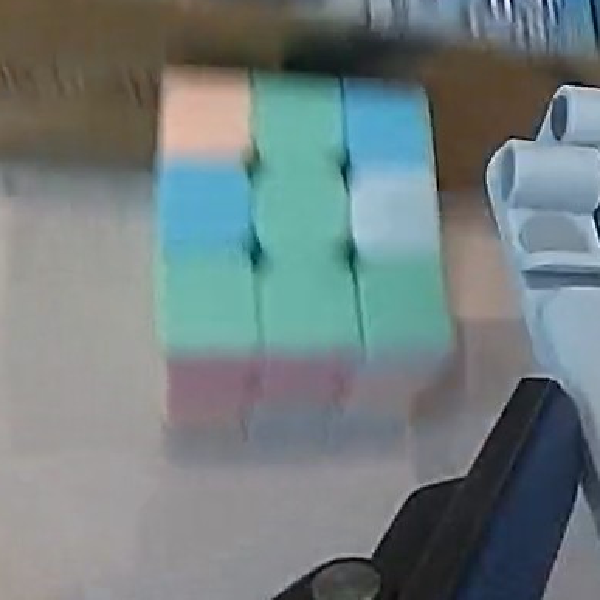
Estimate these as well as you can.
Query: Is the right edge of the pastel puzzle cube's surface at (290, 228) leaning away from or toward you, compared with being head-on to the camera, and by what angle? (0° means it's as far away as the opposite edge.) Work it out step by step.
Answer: Normal (right, down, forward): x=0.12, y=-0.32, z=-0.94
Result: Away from me by 7 deg
